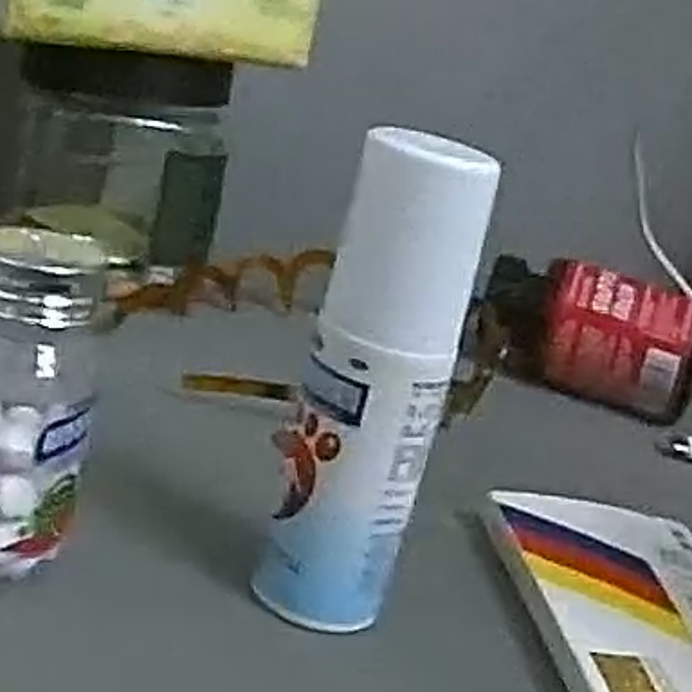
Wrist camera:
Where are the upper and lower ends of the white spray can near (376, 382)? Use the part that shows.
(434, 135) and (312, 628)
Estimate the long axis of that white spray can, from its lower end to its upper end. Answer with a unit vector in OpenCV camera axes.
x=0.23, y=-0.94, z=-0.25
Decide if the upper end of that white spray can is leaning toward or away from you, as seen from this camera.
toward
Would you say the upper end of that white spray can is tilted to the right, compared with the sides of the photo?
yep
